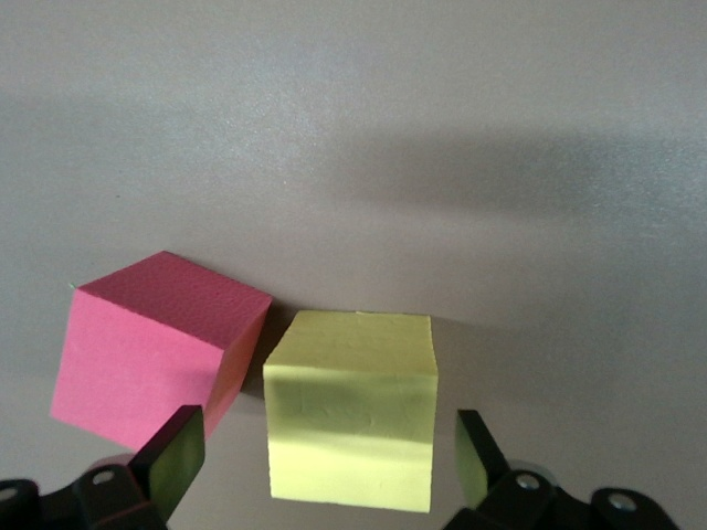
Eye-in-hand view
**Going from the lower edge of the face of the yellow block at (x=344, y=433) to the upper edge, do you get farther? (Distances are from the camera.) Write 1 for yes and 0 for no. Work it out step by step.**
Normal (right, down, forward): x=-0.10, y=0.24, z=-0.97
Result: 0

